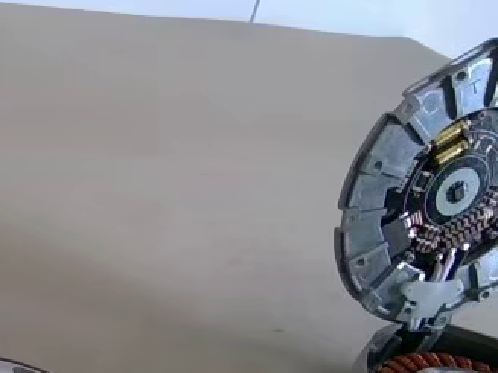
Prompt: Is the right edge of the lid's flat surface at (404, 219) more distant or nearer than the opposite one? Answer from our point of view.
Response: more distant

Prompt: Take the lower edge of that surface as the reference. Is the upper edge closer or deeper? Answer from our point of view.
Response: closer

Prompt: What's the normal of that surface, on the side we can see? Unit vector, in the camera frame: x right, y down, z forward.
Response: x=0.56, y=0.13, z=-0.82

